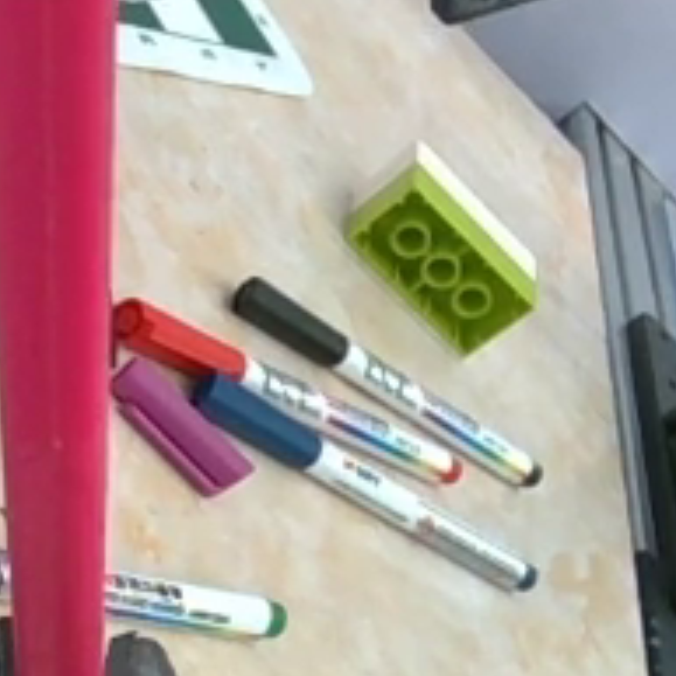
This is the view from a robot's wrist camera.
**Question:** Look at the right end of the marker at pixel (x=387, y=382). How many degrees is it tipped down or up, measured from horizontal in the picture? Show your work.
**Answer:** Ends: right (x=540, y=478); left (x=237, y=290)
Result: 32° down

